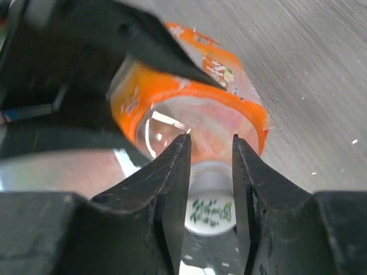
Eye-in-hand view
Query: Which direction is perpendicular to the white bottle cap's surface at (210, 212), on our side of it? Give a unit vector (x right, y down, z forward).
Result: x=0.06, y=0.45, z=-0.89
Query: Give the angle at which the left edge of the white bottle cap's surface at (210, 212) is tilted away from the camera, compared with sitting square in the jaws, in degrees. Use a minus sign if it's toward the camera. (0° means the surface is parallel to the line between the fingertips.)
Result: -9
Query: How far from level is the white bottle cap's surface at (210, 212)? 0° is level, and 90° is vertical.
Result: 45°
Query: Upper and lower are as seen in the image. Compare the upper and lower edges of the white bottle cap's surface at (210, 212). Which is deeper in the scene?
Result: Lower
